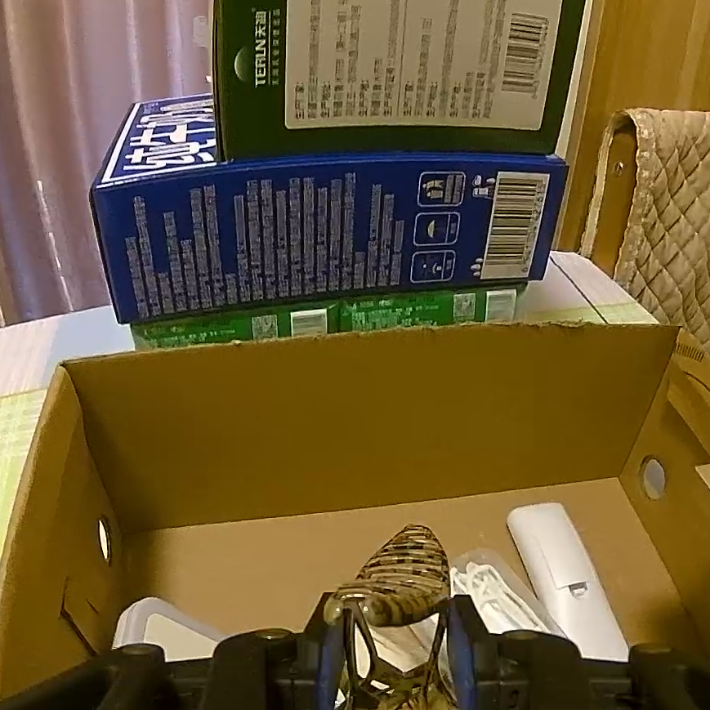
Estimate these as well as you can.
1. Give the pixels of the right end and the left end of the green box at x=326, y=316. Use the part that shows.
x=521, y=303 and x=133, y=340
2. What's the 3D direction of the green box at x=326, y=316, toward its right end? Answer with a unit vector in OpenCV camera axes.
[0.97, -0.10, 0.22]
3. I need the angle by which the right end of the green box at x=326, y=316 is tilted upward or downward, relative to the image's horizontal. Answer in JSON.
{"direction": "up", "degrees": 5}
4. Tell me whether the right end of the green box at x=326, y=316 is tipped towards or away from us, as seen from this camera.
away
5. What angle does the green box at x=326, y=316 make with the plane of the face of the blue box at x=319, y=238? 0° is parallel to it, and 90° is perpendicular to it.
0°
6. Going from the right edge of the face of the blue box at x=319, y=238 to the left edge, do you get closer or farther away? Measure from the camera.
closer
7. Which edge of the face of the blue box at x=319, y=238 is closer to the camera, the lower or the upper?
the upper edge
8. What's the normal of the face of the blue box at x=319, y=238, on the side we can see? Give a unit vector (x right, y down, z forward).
[0.24, 0.58, -0.78]
